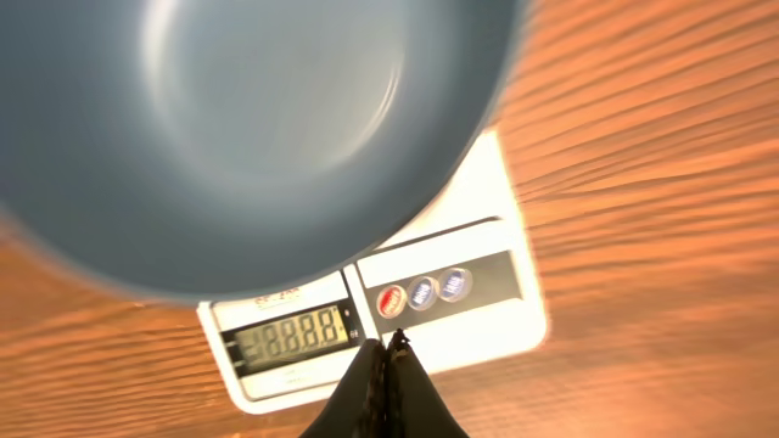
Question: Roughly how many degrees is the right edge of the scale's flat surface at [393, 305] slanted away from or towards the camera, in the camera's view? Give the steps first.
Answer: Normal (right, down, forward): x=-0.09, y=0.14, z=-0.99
Result: 5° towards

